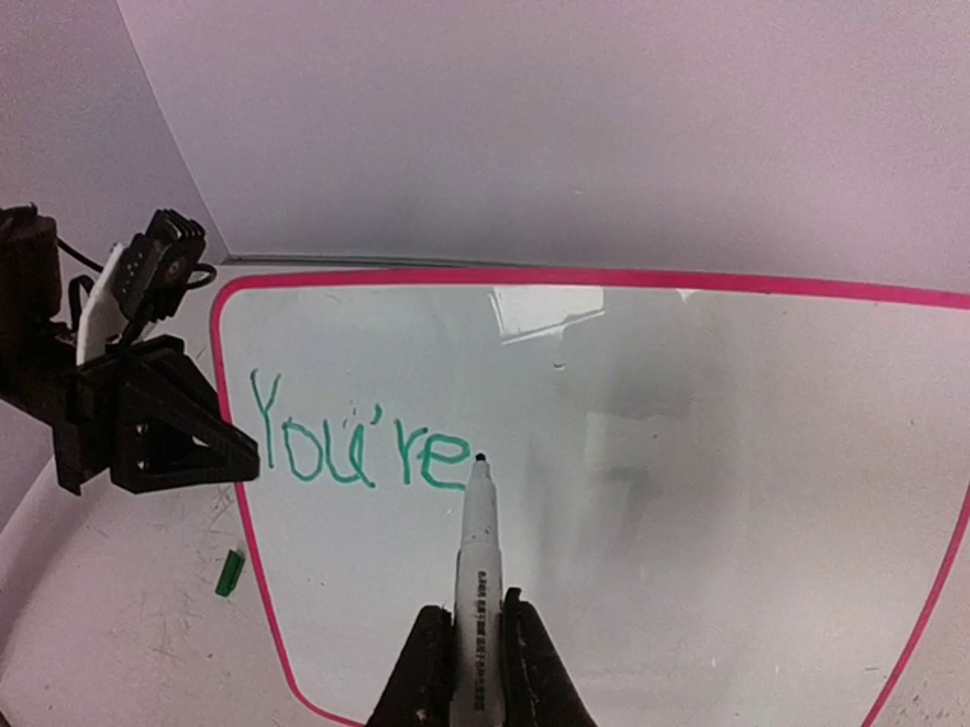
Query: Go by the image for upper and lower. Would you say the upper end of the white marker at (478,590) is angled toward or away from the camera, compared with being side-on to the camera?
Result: Away
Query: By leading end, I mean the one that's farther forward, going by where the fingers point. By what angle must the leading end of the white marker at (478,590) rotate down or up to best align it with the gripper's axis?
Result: Turn it up by 4 deg
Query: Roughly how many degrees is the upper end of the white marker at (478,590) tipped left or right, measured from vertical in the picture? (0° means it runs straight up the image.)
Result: Right by 1 deg
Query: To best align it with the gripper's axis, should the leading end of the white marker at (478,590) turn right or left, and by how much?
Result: Turn it left by 1 deg
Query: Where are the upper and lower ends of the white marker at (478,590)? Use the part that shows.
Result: (480,455) and (476,726)
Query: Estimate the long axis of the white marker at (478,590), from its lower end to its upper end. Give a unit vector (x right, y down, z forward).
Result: (0.00, -0.38, 0.92)
